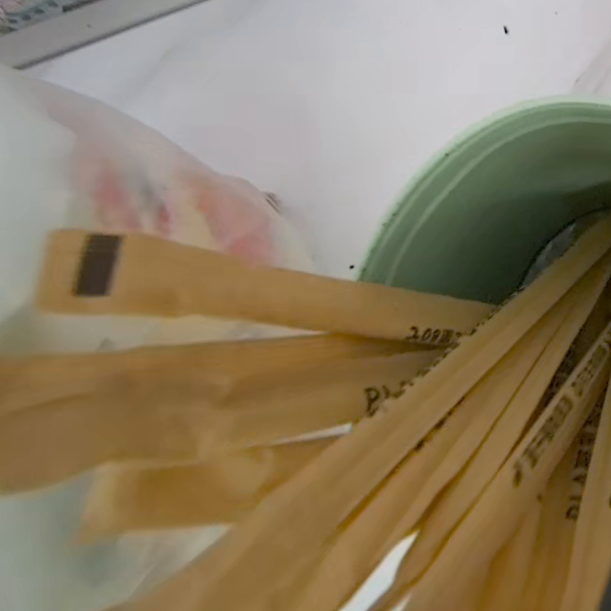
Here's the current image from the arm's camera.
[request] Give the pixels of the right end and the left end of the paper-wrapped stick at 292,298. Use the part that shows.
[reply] 488,330 and 41,257
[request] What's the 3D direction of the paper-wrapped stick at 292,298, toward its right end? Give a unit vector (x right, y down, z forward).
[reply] (0.84, 0.19, 0.51)
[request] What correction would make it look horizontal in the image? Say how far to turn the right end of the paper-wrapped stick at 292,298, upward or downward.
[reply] turn it 9° upward
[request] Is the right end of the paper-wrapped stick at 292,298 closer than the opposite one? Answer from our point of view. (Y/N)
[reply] N
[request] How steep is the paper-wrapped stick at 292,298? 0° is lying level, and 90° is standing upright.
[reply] 60°
